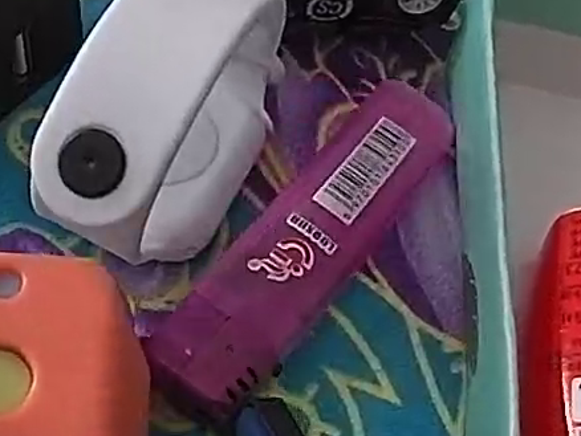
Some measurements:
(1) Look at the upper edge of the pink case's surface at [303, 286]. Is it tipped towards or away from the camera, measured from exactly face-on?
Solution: away from the camera
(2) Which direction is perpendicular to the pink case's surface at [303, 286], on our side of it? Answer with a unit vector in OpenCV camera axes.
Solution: (0.23, -0.50, -0.83)
